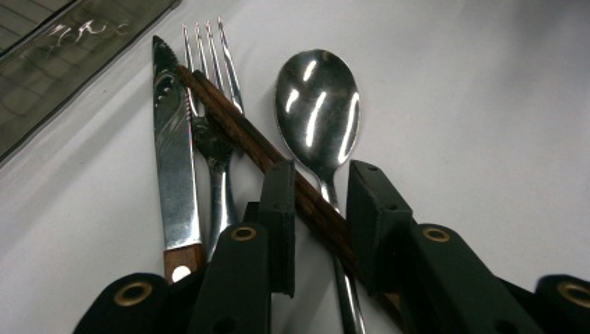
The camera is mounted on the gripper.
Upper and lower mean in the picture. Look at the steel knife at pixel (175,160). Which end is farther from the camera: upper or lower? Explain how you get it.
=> Ends: lower (186,279); upper (164,37)
Axis, upper to lower (right, down, forward): [0.25, 0.87, -0.42]
Result: The upper end.
